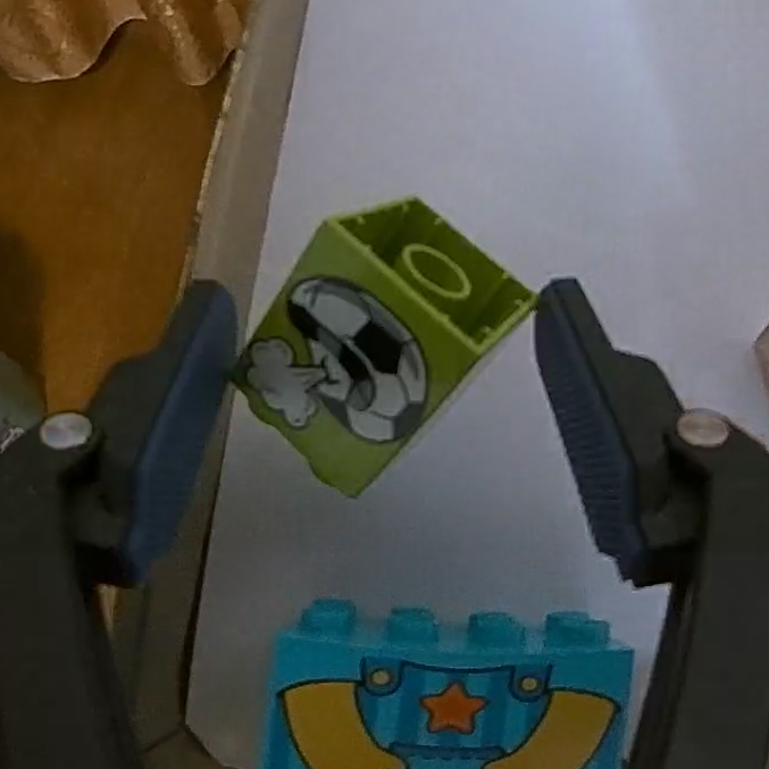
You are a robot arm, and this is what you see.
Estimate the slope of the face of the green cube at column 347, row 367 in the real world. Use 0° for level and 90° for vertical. 39°
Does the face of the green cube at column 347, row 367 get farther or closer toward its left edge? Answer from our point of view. farther
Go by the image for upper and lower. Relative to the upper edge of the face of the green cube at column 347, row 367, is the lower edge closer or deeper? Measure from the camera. deeper
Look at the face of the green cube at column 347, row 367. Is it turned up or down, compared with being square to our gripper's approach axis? up
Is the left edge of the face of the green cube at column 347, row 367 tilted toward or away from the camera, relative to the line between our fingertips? away from the camera
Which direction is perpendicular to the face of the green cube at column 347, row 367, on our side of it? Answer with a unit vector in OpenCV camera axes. [-0.45, 0.33, -0.83]
